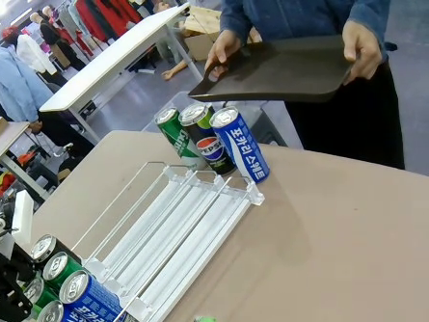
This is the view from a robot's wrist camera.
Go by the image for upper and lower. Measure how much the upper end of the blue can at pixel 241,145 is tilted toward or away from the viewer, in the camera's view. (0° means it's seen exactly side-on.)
27° toward
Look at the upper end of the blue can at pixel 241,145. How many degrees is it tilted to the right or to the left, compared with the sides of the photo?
29° left
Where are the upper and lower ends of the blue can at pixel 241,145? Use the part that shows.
220,109 and 260,181
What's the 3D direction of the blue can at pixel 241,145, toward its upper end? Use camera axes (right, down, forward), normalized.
x=-0.46, y=-0.76, z=-0.45
